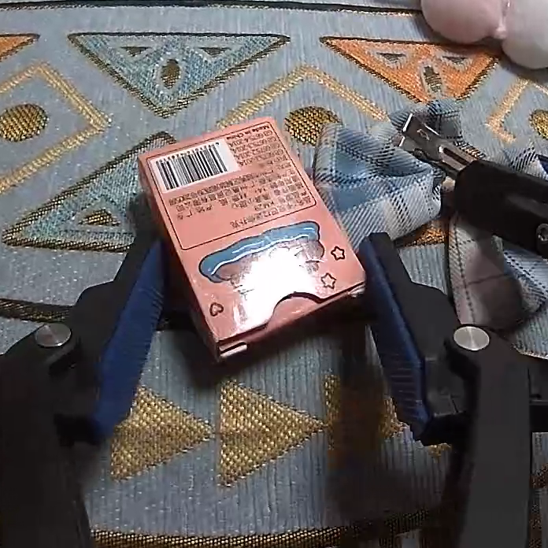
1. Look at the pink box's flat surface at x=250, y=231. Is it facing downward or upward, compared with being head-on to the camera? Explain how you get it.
Normal (right, down, forward): (0.11, -0.39, -0.91)
Result: Upward.
